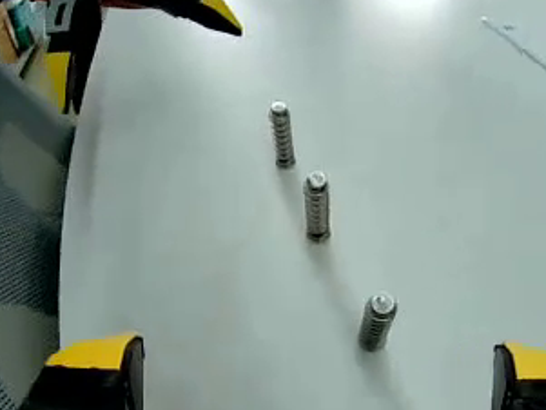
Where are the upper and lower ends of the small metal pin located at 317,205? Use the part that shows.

315,171 and 319,240

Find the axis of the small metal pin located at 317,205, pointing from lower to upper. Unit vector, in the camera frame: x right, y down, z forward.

x=-0.12, y=-0.62, z=-0.77

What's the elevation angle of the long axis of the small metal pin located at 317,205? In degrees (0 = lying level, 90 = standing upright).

89 deg

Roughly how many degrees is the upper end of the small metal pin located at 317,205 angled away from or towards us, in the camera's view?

52 deg towards us

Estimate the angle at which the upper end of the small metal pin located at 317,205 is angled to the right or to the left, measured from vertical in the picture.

3 deg to the left

